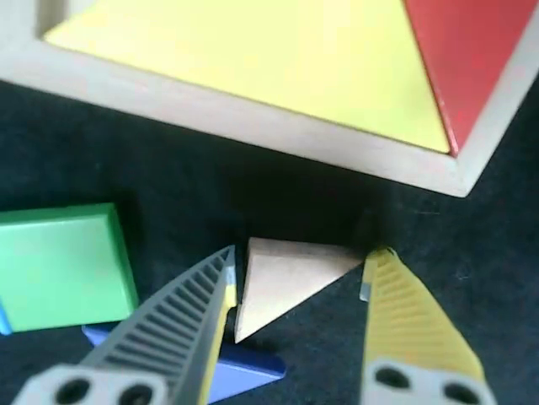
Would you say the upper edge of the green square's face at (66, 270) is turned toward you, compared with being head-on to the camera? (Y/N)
Y
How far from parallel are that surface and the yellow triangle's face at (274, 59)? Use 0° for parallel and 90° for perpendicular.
1 degree
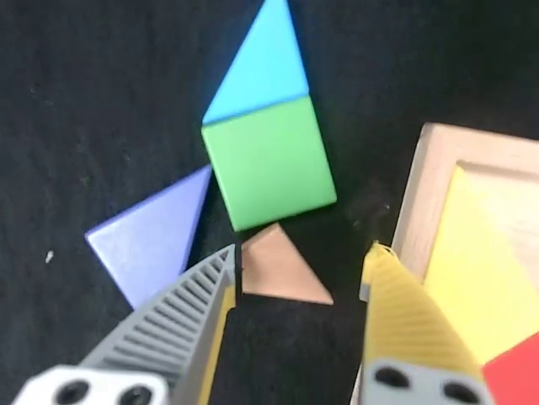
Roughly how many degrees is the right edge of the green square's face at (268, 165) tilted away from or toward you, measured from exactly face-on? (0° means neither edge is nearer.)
3 degrees away
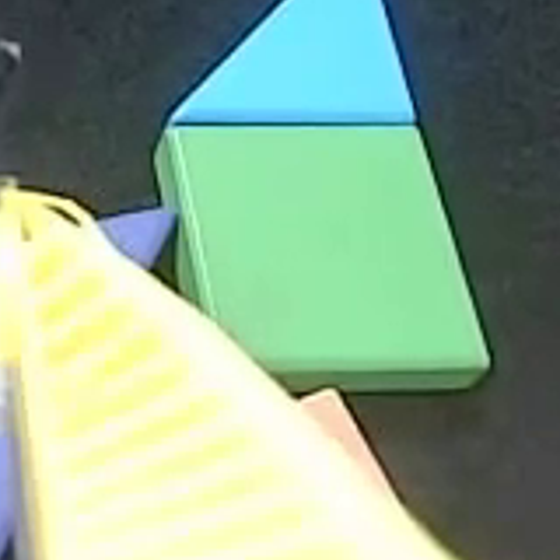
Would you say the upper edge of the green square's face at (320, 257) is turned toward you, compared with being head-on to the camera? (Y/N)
N
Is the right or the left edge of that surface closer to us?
left
